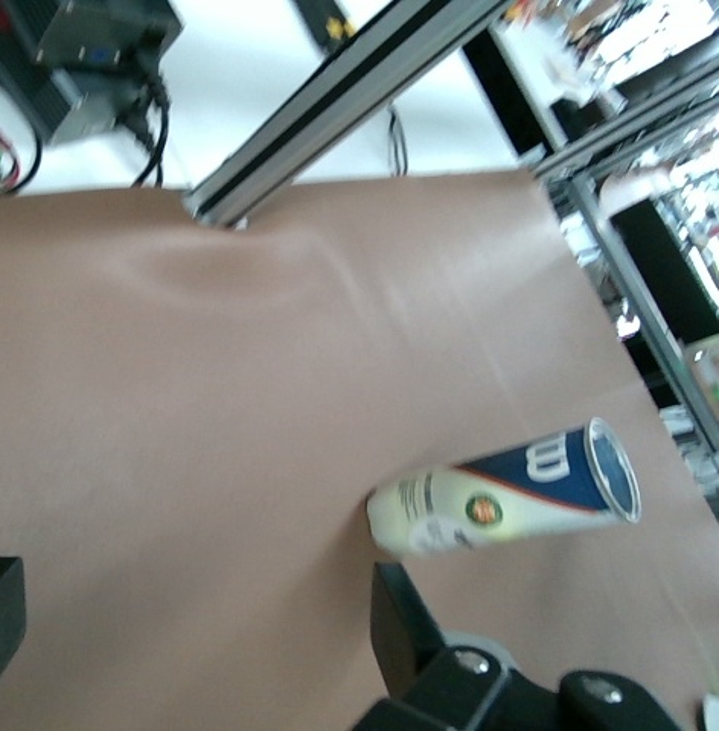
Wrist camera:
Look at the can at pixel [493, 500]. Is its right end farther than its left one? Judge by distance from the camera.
no
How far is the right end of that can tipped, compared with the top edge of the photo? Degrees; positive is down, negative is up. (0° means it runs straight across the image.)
-13
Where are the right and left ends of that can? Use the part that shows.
[634, 467] and [369, 529]
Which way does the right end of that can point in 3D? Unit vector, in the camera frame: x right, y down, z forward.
x=0.78, y=-0.37, z=-0.51
